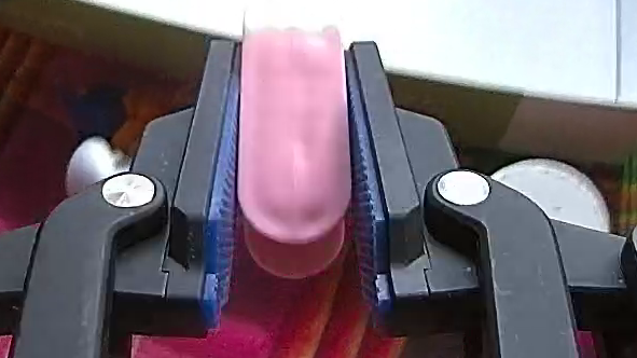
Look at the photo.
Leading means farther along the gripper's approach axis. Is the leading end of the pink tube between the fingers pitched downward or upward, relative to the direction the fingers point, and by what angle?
Up by 36°.
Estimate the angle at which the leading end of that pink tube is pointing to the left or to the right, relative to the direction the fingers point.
Left by 1°.
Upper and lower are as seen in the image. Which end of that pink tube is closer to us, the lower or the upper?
Lower.
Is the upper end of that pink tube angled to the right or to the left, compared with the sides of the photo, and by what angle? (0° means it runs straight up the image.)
Left by 1°.
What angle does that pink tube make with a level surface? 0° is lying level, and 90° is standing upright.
6°.
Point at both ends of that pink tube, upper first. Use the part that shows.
(292, 28) and (298, 277)
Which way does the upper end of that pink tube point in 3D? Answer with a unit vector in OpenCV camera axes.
[-0.04, -0.97, 0.25]
